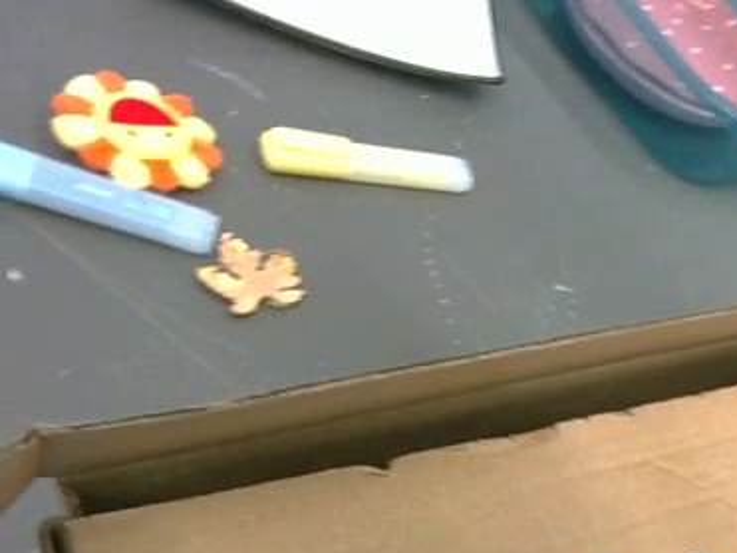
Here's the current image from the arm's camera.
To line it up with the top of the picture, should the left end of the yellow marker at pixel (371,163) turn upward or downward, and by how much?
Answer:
Turn it downward by 9°.
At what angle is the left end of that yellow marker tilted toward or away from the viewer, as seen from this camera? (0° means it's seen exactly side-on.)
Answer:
Toward the viewer by 20°.
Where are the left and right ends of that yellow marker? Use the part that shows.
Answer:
(261,146) and (472,178)
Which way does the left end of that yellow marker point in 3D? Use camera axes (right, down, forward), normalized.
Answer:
x=-0.94, y=-0.02, z=-0.33
